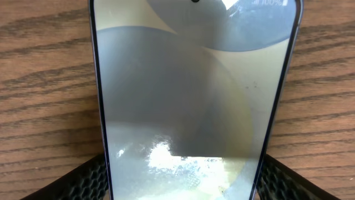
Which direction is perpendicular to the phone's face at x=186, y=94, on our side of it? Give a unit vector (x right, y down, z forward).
[-0.01, 0.35, -0.94]

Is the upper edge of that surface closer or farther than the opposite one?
Closer.

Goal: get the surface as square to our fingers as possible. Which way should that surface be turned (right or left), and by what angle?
0°.

